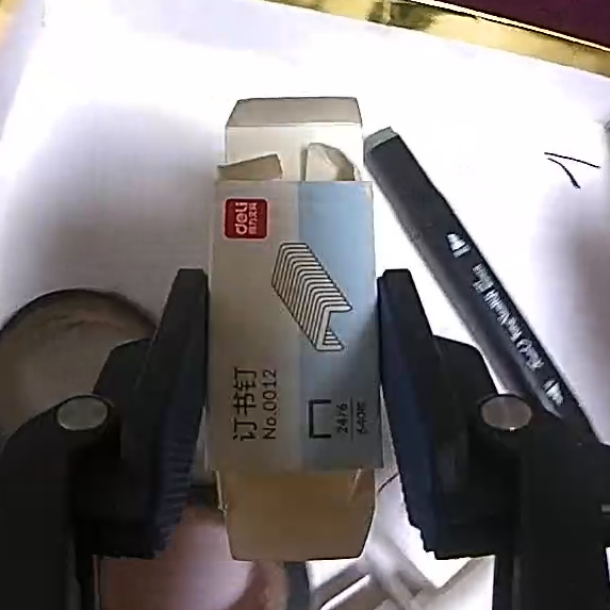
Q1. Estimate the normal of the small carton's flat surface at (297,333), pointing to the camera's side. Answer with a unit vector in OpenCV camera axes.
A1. (0.03, -0.20, -0.98)

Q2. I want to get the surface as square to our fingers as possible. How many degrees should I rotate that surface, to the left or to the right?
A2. 0 degrees

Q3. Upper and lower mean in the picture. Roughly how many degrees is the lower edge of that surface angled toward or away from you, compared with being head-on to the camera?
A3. 9 degrees toward

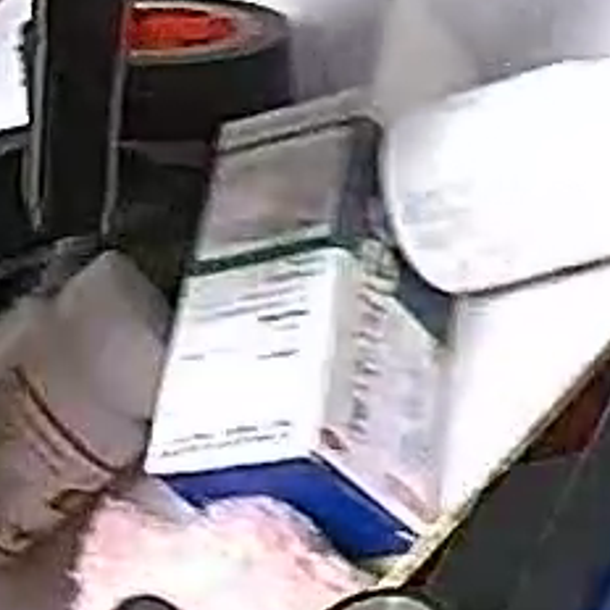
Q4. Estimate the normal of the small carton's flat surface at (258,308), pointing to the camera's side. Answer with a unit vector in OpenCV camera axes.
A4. (-0.55, -0.54, -0.64)

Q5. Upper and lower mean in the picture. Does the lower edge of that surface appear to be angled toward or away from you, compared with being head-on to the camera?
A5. toward

